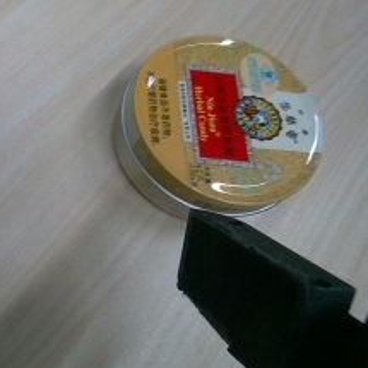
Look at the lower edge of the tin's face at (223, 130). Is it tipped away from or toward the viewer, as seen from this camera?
Toward.
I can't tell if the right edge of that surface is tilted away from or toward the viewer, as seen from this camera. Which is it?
Away.
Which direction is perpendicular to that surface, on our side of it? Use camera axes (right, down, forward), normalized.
[0.47, -0.36, -0.81]
